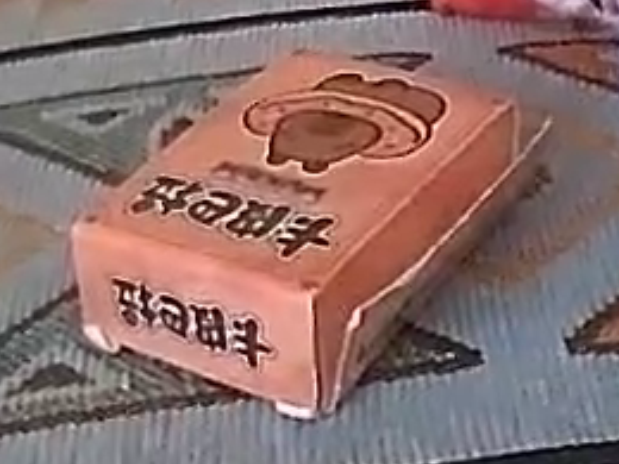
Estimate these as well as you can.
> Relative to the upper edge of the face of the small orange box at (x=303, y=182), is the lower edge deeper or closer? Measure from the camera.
closer
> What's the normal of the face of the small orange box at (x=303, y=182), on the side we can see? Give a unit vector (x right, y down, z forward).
x=-0.08, y=-0.81, z=-0.58
